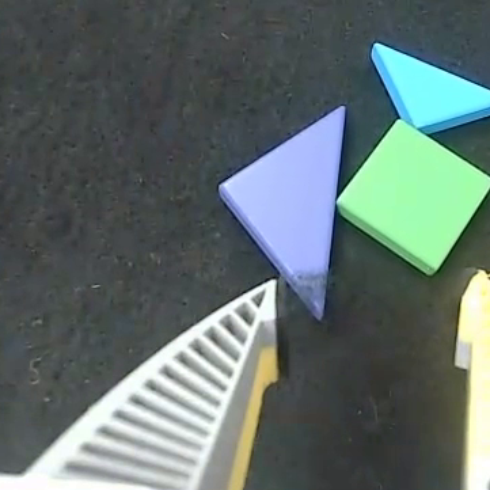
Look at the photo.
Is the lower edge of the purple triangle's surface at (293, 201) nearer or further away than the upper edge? Nearer
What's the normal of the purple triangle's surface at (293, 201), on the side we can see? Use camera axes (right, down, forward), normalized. x=-0.02, y=-0.28, z=-0.96
